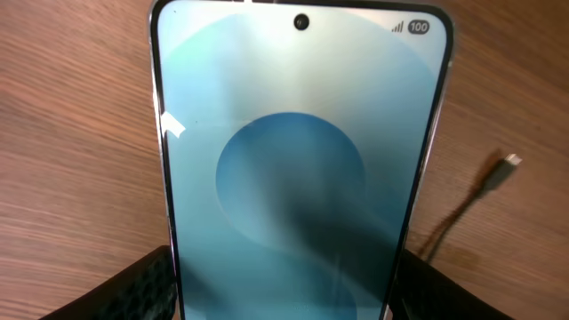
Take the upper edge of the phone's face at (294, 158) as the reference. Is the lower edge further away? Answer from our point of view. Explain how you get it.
Normal (right, down, forward): [-0.03, 0.36, -0.93]
Result: yep

